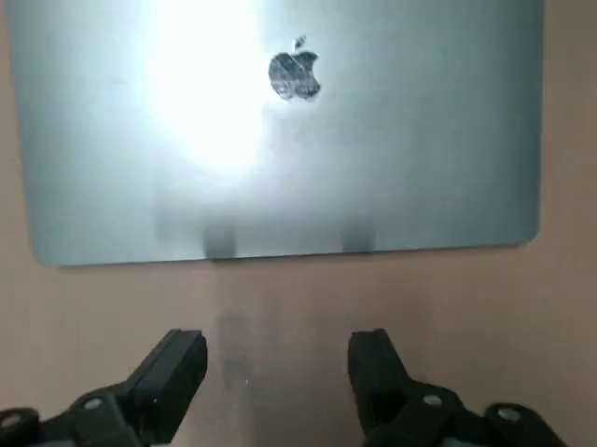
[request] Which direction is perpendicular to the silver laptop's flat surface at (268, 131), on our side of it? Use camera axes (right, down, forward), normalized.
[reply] [0.05, 0.10, -0.99]
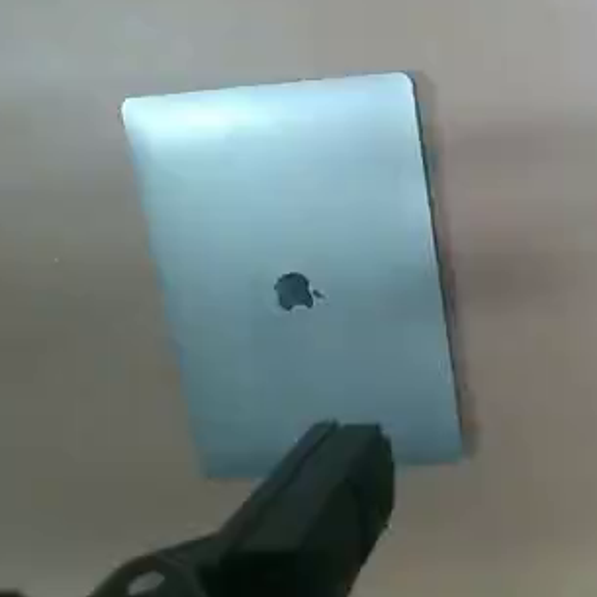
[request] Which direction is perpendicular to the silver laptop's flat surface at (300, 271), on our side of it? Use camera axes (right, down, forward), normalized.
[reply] [-0.39, 0.30, -0.87]
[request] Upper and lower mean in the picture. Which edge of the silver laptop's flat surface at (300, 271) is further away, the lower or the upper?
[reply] Lower
